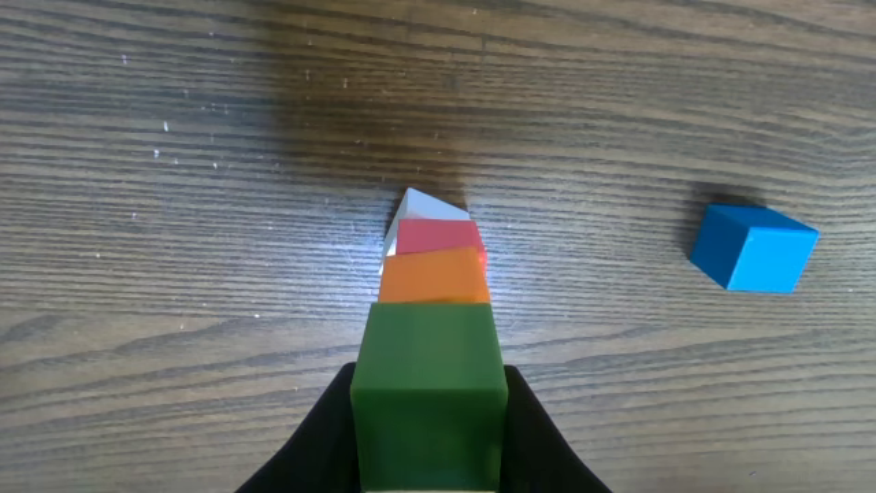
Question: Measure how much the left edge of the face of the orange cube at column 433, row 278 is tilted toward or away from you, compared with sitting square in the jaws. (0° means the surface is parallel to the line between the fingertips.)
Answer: 4 deg away.

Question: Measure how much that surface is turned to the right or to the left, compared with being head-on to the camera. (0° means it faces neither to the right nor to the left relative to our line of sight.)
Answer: 6 deg left.

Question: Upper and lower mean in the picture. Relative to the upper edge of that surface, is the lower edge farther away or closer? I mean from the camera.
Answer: Closer.

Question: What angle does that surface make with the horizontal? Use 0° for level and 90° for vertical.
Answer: 87 deg.

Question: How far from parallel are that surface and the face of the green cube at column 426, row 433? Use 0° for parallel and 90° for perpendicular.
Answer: 81 deg.

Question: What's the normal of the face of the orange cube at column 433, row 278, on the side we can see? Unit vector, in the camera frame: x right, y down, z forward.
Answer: (-0.04, -0.90, -0.44)

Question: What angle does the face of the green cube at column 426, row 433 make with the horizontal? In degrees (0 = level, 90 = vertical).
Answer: 7 deg.

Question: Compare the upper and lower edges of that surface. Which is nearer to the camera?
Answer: Upper.

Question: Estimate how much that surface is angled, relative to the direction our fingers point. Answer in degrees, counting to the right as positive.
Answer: -1

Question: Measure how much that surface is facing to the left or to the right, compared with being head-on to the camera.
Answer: 3 deg left.

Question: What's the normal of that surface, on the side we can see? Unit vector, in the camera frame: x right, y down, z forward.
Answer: (-0.02, 0.30, -0.95)

